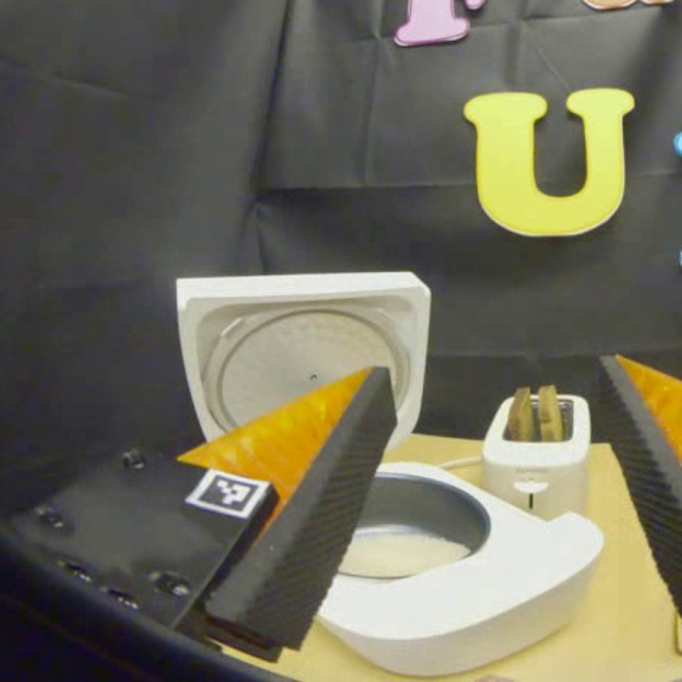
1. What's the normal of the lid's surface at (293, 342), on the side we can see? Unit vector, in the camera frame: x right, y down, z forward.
x=0.36, y=0.51, z=-0.78
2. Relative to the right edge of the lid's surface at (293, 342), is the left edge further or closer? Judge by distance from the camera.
closer
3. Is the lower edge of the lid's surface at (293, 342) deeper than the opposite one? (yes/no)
yes
